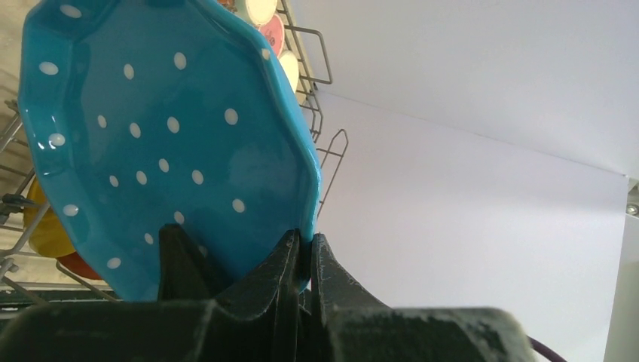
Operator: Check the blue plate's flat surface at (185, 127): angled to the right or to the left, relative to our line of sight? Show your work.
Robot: Normal (right, down, forward): [-0.44, 0.29, -0.85]
Result: To the left.
